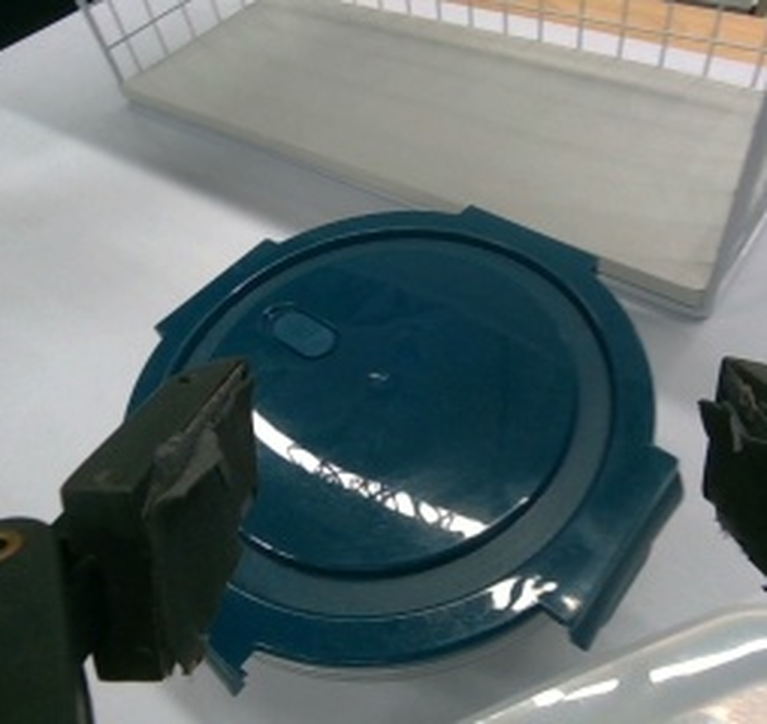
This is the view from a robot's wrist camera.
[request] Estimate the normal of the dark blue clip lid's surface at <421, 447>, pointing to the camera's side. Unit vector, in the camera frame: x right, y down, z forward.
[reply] [-0.16, -0.59, -0.79]
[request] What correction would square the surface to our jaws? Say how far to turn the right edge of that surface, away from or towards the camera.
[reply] Turn it 7 deg away from the camera
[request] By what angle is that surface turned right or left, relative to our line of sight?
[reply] 8 deg left
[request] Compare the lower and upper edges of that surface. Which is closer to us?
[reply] Lower
